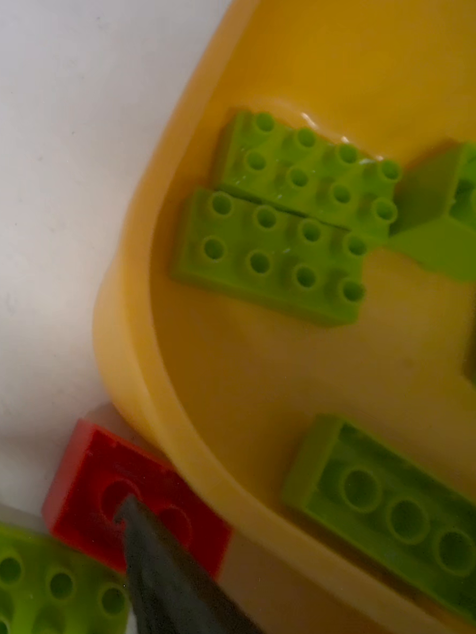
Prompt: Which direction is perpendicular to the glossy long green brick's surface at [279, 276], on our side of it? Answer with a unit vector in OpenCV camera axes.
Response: x=0.57, y=-0.20, z=-0.79

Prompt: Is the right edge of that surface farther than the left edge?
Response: yes

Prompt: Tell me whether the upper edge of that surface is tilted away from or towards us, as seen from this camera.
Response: away

